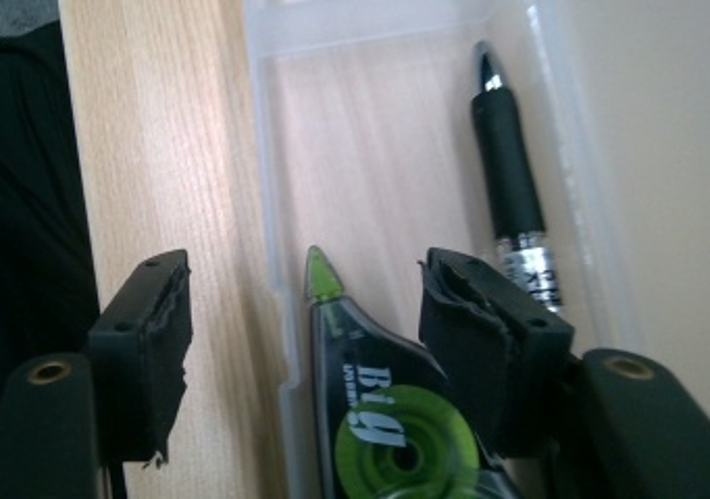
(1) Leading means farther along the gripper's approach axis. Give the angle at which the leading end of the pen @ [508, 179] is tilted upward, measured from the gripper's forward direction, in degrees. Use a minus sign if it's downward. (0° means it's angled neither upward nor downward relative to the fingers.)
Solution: 61
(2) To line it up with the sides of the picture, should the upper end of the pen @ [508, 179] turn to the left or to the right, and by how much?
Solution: Turn it to the right by 12 deg.
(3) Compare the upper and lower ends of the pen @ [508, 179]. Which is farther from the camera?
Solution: The upper end.
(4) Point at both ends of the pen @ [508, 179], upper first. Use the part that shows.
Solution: [480, 42] and [536, 313]
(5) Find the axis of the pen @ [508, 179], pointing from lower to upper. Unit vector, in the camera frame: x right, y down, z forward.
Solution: [-0.13, -0.98, 0.17]
